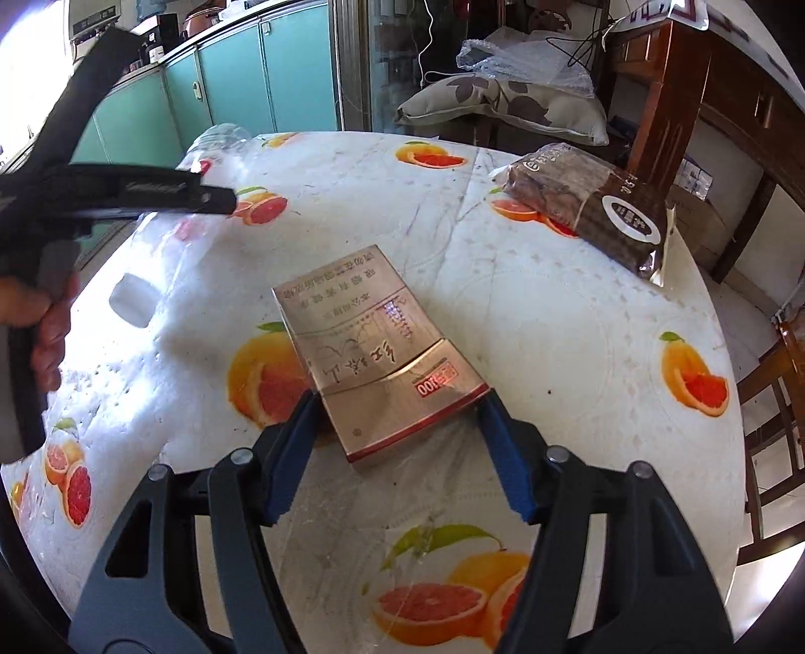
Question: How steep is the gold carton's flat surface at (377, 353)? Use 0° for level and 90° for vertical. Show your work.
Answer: Normal (right, down, forward): x=-0.03, y=-0.55, z=-0.83
Up: x=0.00, y=-0.58, z=-0.81
Result: 3 degrees

